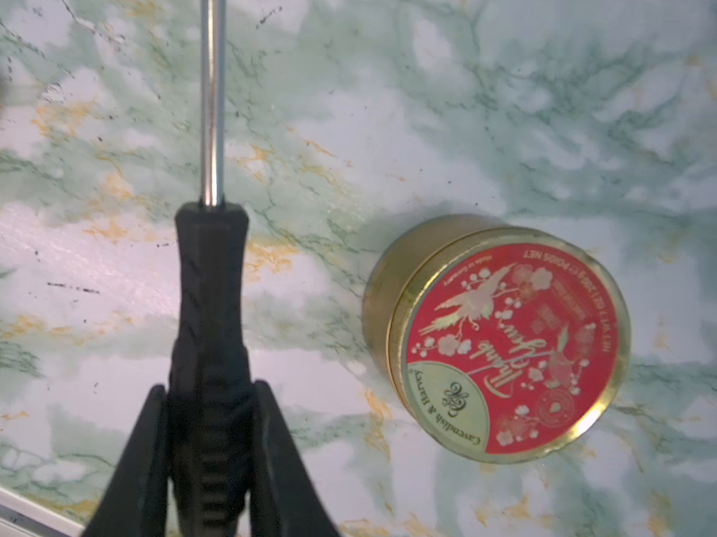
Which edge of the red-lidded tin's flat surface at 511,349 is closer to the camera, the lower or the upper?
upper
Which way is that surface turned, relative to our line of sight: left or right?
right
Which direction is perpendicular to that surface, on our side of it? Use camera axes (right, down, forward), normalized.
x=0.37, y=0.31, z=-0.88
